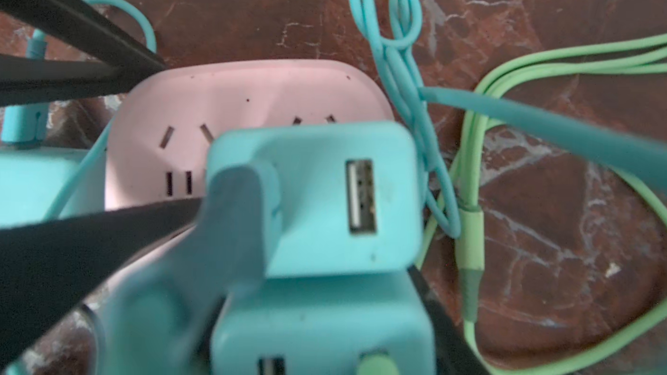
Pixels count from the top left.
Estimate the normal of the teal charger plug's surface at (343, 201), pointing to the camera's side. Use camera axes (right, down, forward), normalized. x=0.03, y=0.13, z=-0.99
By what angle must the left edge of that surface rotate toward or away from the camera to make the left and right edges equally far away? turn it 4° away from the camera
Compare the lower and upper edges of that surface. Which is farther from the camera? lower
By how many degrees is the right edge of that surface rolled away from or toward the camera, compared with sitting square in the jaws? 1° toward
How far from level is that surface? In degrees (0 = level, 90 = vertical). 4°
